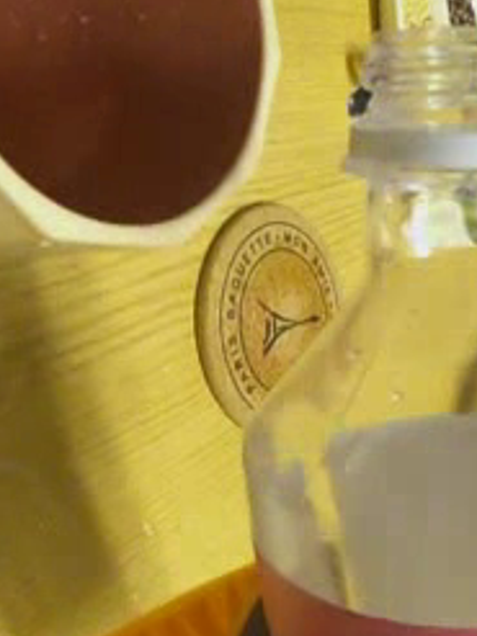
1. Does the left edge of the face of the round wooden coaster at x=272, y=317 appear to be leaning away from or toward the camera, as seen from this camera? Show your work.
Normal (right, down, forward): (0.71, -0.10, -0.70)
Result: Toward the camera.
